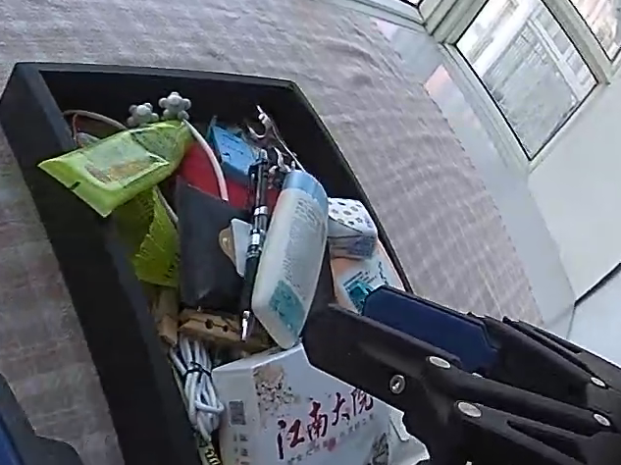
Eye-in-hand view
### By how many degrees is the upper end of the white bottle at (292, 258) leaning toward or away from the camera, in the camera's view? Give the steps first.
Ends: upper (308, 172); lower (270, 344)
Axis, lower to upper (right, down, forward): x=0.12, y=-0.61, z=0.78
Result: 50° away

